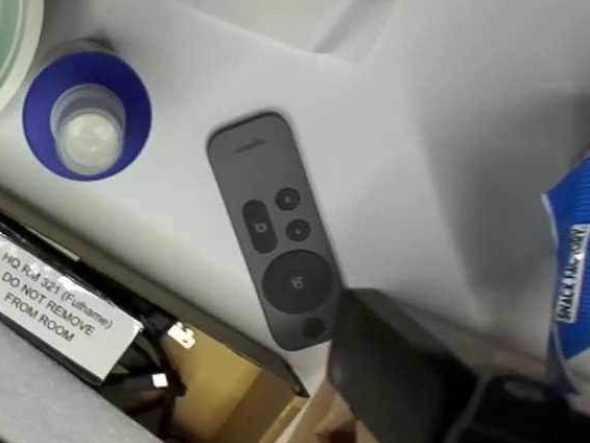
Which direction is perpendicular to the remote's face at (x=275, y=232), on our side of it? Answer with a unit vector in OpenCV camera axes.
(0.27, 0.27, -0.93)

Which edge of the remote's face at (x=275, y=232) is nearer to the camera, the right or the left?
left

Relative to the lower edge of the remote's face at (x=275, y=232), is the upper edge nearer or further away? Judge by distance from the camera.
nearer

